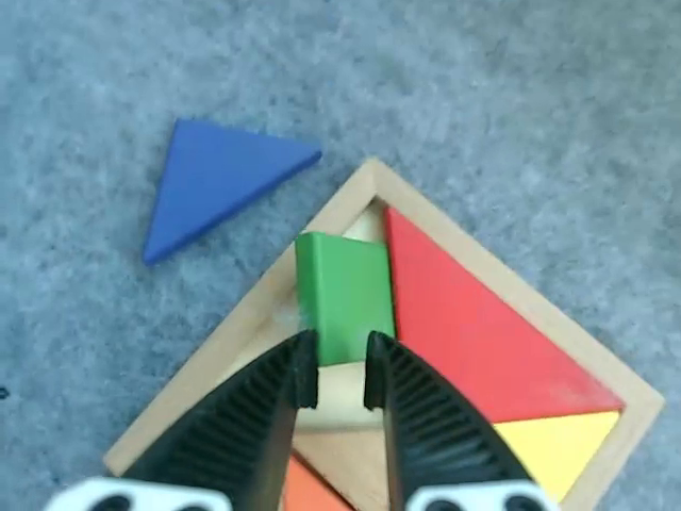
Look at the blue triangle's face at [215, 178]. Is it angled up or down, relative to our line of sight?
Up.
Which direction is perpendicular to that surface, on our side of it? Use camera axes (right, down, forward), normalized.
(0.08, -0.15, -0.98)
